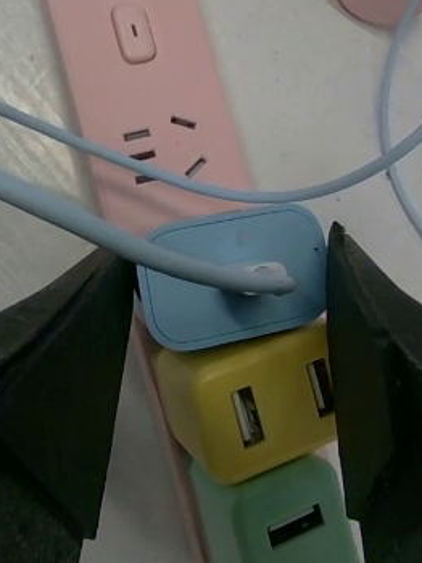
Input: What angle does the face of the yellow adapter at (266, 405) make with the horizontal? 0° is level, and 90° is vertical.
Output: 3 degrees
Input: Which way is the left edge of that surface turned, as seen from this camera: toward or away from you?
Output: toward
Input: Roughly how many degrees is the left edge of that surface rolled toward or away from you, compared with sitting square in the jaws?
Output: toward by 16 degrees
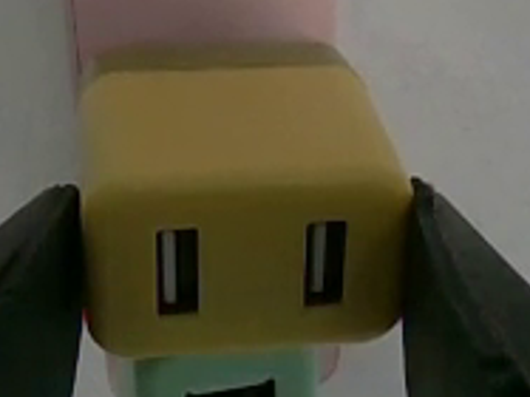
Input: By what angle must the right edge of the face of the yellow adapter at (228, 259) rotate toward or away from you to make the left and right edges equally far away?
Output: turn it toward me by 6 degrees
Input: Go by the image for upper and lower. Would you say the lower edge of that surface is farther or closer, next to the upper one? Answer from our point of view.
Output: farther
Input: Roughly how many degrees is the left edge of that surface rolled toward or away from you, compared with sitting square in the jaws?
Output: toward by 9 degrees
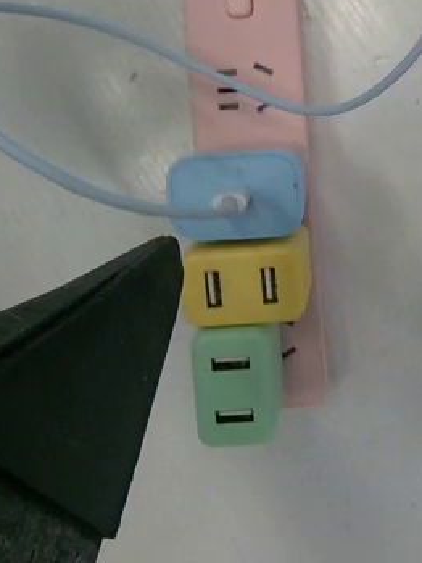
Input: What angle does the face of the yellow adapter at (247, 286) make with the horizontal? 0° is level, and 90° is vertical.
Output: 2 degrees
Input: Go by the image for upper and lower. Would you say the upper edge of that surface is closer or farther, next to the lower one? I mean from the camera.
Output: closer
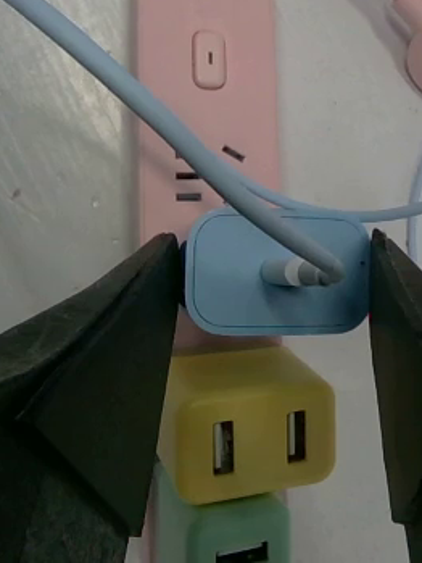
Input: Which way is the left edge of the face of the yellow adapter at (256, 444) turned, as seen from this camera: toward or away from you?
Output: toward
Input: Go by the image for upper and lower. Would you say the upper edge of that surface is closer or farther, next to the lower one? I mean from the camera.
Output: closer
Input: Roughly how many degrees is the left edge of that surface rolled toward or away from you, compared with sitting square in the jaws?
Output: toward by 20 degrees
